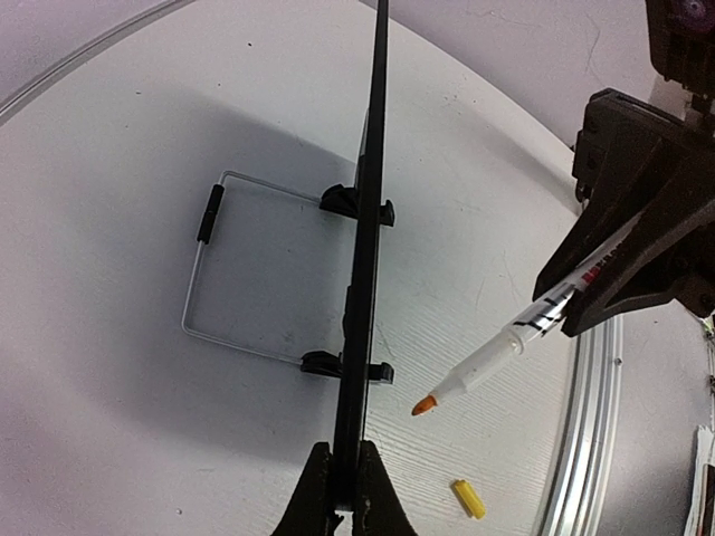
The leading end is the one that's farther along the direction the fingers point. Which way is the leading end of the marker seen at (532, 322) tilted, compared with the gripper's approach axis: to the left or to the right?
Right

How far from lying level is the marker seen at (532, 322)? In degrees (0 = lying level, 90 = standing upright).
23°

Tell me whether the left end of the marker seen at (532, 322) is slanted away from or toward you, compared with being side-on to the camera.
Toward

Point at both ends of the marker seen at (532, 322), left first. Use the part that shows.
(414, 417) and (639, 214)

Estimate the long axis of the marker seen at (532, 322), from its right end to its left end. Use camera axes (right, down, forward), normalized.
(-0.82, 0.55, -0.16)

